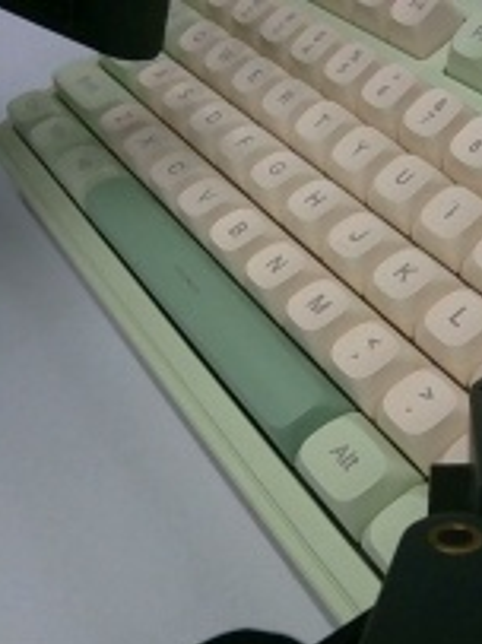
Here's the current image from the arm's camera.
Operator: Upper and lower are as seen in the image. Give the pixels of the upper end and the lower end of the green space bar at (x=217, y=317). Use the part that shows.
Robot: (x=100, y=183) and (x=320, y=436)
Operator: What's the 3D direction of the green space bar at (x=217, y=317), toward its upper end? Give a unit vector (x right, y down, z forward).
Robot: (-0.45, -0.53, 0.72)
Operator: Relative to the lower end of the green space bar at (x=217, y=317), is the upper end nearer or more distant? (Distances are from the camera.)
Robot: More distant
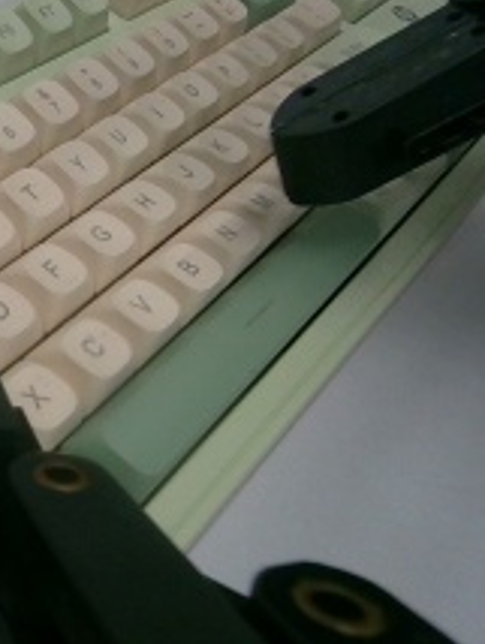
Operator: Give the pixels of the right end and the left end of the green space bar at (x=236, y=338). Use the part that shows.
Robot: (x=412, y=165) and (x=92, y=479)
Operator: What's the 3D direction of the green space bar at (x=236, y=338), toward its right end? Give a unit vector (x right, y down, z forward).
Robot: (0.43, -0.49, 0.76)
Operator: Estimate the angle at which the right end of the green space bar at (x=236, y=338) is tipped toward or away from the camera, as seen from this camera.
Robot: 53 degrees away from the camera
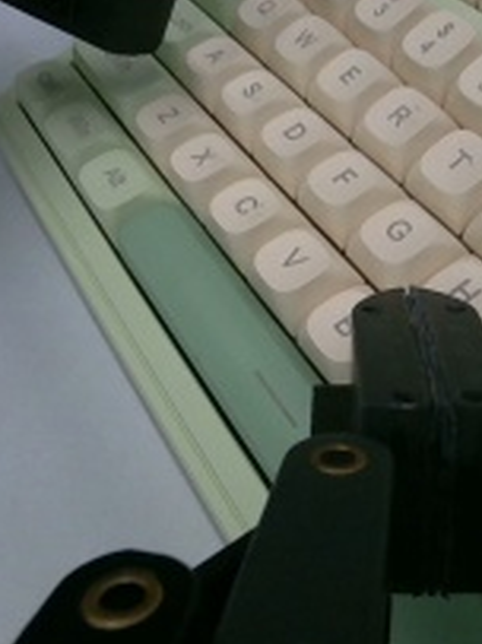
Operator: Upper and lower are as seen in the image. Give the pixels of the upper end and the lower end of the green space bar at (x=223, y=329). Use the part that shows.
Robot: (x=139, y=202) and (x=307, y=452)
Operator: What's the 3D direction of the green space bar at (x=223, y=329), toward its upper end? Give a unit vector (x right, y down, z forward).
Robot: (-0.46, -0.66, 0.60)
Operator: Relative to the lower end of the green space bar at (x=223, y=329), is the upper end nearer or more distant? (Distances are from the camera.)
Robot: More distant
